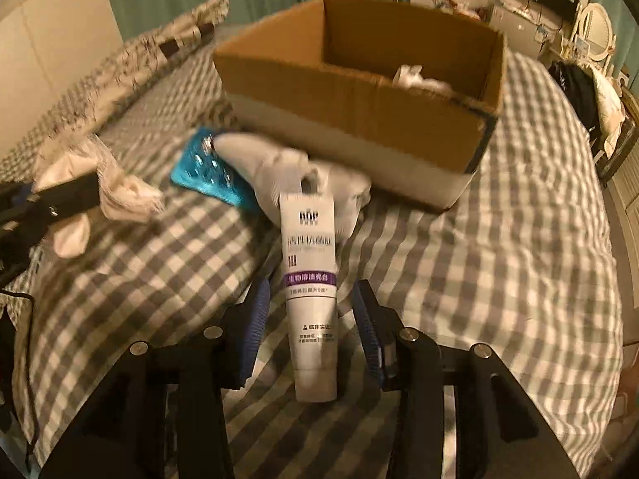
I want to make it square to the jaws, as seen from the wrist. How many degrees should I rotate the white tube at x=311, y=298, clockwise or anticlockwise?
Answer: turn it 4° clockwise
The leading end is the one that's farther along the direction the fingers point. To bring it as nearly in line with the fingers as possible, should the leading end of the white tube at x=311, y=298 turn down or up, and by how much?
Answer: turn it 50° down
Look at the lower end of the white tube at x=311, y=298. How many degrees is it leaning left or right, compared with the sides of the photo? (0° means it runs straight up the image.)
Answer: 3° right
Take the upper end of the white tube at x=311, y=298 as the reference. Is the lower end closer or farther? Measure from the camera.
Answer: closer
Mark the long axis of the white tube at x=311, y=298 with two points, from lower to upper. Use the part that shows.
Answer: x=316, y=402 and x=306, y=192
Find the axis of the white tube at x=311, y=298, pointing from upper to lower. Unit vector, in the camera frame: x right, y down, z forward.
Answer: [0.06, 0.94, -0.34]
